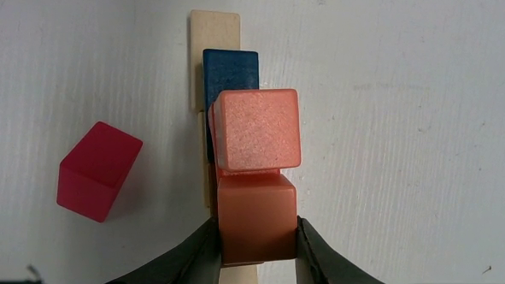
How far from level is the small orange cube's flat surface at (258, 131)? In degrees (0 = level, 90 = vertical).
2 deg
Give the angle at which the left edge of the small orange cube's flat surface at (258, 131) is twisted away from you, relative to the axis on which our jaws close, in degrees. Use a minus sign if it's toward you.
-13
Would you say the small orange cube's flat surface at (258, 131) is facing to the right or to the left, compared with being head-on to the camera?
To the right
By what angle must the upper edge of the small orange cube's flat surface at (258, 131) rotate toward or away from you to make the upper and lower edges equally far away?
Turn it toward me by 5 deg
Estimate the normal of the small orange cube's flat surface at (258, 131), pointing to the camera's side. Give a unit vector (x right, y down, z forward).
(0.17, -0.05, -0.98)
